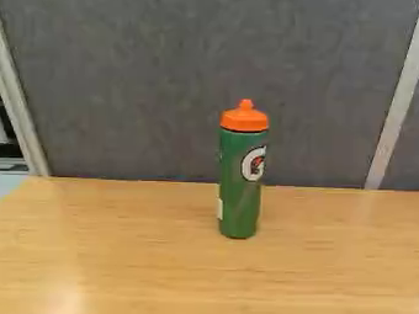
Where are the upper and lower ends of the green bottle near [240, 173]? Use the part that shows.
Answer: [246, 98] and [236, 238]
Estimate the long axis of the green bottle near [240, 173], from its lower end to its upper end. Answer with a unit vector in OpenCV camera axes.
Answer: x=0.02, y=-0.96, z=-0.28
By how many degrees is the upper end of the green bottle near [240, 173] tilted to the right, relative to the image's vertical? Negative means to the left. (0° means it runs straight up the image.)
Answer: 4
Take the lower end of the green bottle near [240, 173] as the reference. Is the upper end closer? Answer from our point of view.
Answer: Yes.
